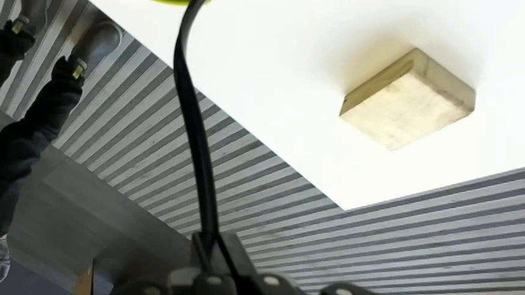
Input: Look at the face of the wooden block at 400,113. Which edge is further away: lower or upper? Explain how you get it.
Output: Normal (right, down, forward): (-0.25, 0.74, -0.62)
Result: Lower
